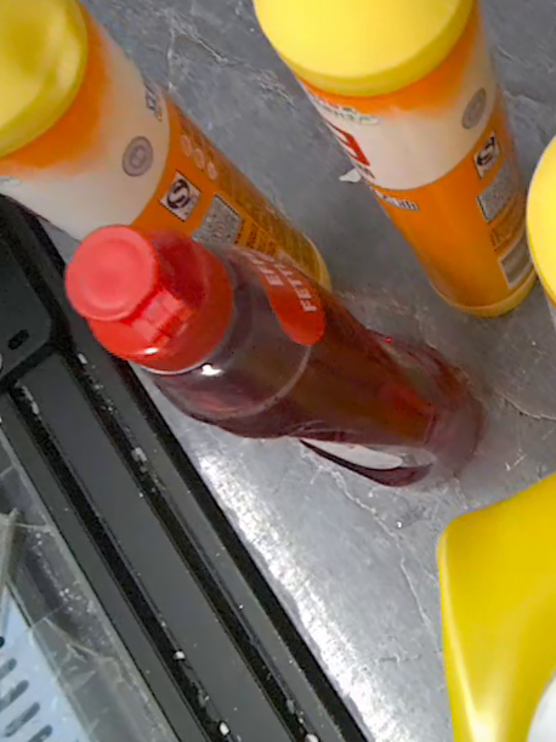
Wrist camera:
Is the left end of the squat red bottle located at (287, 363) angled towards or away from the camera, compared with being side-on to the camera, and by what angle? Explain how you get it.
Ends: left (72, 258); right (472, 453)
Axis, right to left (right, down, forward): x=-0.66, y=-0.30, z=-0.69
Result: towards the camera by 47°
